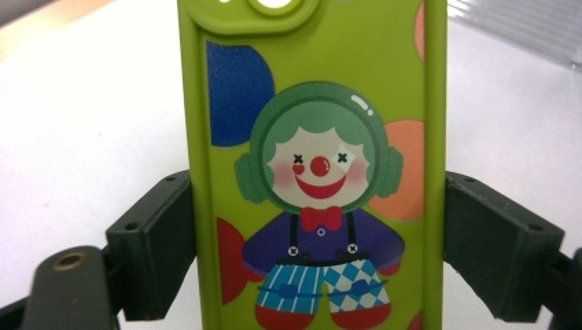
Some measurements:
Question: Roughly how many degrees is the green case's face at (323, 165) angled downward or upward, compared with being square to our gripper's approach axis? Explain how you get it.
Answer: Normal (right, down, forward): (0.01, 0.13, -0.99)
Fingers: (0.00, -0.32, 0.95)
Result: 11 degrees upward.

